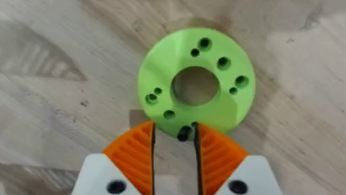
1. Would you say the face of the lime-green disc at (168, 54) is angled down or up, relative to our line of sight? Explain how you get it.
Normal (right, down, forward): (-0.07, 0.34, -0.94)
Result: Down.
